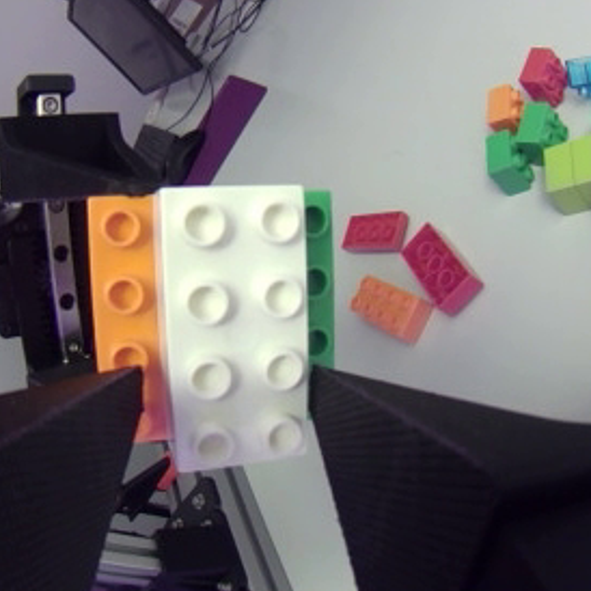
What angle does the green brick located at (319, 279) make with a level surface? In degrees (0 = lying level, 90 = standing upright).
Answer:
24°
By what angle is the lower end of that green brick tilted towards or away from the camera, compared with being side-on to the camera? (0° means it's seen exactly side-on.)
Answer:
away from the camera by 3°
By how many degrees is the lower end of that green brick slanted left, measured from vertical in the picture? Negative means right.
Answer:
-2
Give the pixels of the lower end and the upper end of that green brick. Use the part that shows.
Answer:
(320, 367) and (315, 190)
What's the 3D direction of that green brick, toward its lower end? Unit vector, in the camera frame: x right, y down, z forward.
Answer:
[0.03, 1.00, 0.08]
